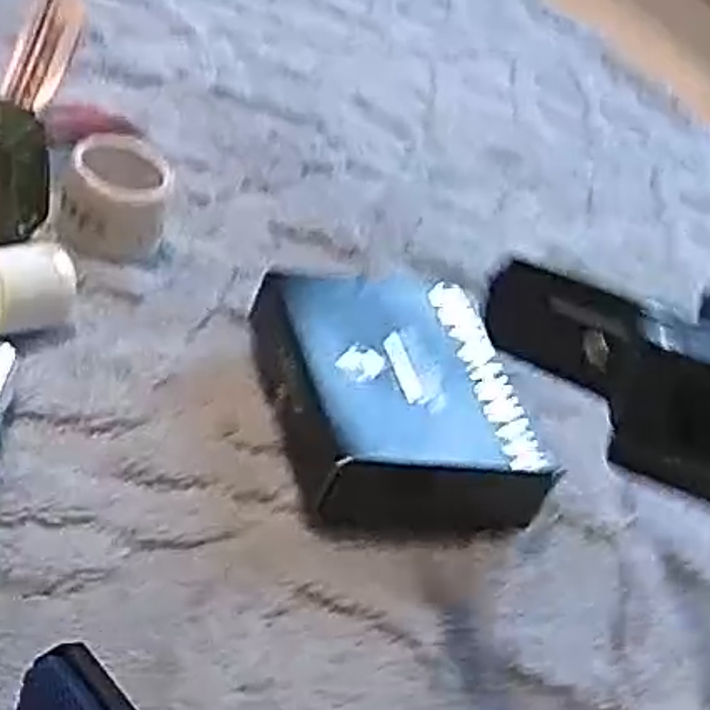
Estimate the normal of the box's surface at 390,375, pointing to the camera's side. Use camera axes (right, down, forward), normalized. [0.37, -0.74, -0.56]
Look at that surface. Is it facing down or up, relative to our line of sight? up
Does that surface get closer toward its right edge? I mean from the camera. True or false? false
